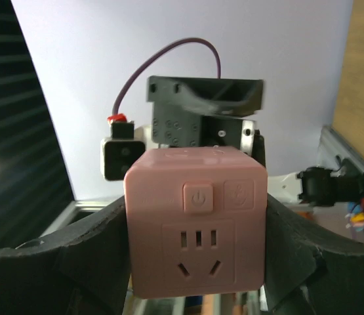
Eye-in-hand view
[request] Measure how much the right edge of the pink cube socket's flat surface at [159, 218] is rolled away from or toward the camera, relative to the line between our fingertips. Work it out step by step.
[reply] Normal (right, down, forward): [-0.04, 0.14, -0.99]
Line between the fingertips: [0.99, -0.01, -0.10]
Result: away by 3°
